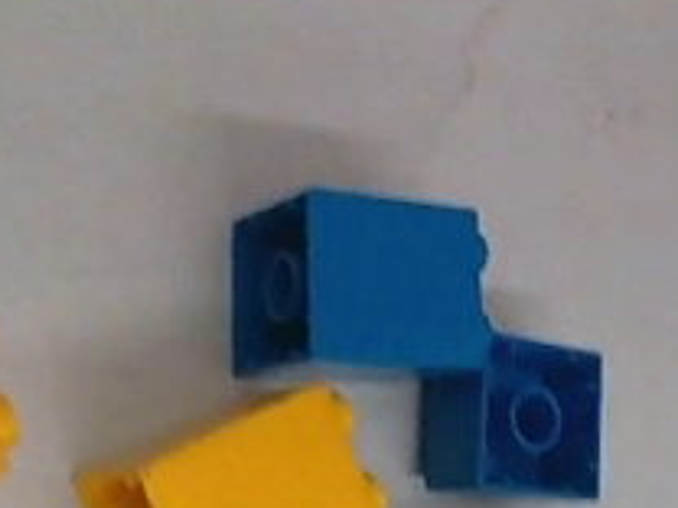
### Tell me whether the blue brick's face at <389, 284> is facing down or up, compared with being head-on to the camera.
Up.

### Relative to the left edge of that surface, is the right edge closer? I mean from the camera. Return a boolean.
False

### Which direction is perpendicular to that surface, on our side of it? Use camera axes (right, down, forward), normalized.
x=0.51, y=-0.17, z=-0.84

